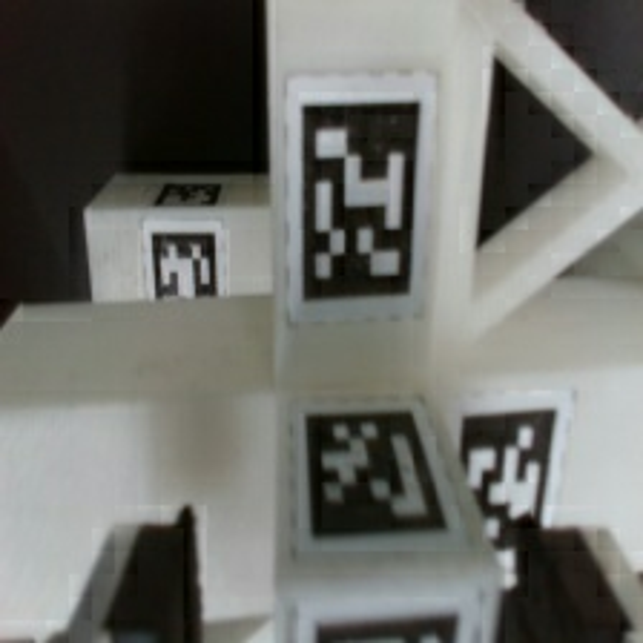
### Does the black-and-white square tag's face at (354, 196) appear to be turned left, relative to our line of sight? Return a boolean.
False

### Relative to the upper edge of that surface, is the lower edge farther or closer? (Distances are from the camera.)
Farther.

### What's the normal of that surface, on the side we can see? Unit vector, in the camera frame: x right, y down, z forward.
[0.10, 0.36, -0.93]

